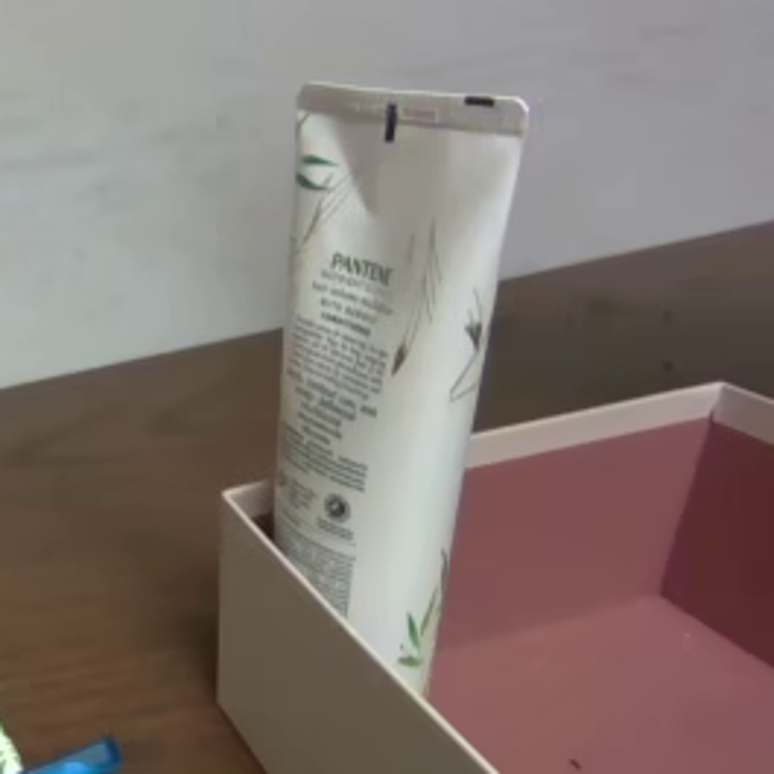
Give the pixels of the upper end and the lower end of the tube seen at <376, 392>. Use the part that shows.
<395, 77> and <356, 682>

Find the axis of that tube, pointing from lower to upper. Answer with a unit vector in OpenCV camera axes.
[0.04, -0.97, -0.25]

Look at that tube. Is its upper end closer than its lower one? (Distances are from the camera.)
yes

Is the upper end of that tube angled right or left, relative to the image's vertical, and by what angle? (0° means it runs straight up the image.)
4° right

